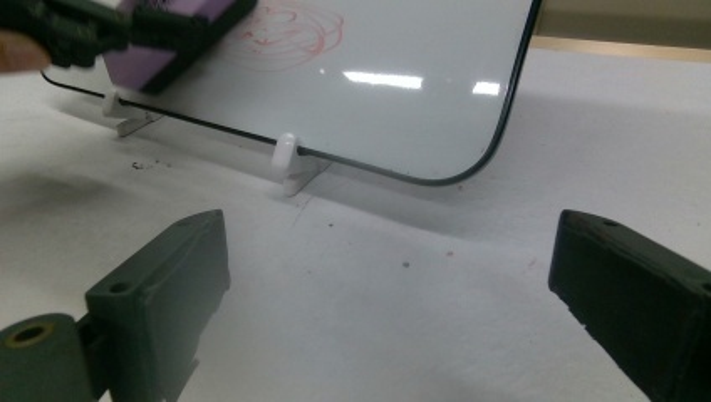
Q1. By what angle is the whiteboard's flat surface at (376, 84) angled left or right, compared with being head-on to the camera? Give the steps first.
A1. Normal (right, down, forward): [-0.41, -0.03, -0.91]
Result: 22 degrees left

